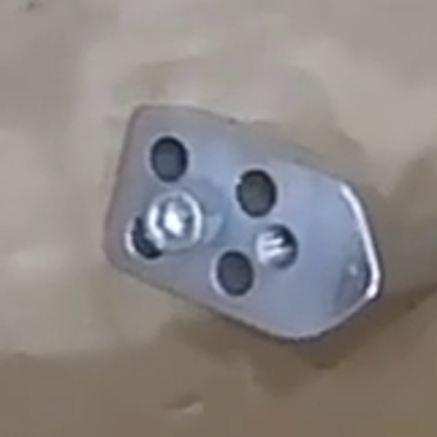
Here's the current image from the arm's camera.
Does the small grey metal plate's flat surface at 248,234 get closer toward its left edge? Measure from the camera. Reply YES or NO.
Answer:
NO
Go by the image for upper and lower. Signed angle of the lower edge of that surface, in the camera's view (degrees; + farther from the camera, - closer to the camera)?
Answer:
11
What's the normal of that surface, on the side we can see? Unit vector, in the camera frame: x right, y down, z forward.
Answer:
(-0.34, 0.16, -0.93)
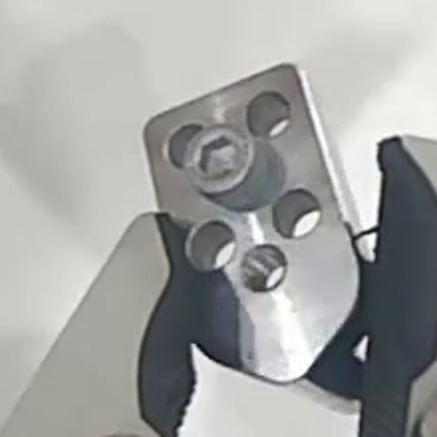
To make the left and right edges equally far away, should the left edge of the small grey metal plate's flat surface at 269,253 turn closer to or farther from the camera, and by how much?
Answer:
Turn it 1° closer to the camera
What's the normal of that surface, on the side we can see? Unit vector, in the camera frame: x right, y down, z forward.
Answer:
(-0.07, -0.17, -0.98)
